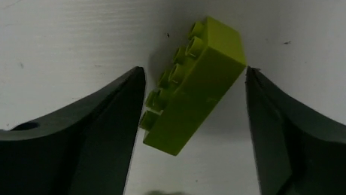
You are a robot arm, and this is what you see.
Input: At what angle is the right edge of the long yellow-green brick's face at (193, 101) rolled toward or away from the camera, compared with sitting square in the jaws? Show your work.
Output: Normal (right, down, forward): [-0.08, 0.62, -0.78]
Line between the fingertips: [0.99, 0.02, -0.11]
Result: away by 1 degree
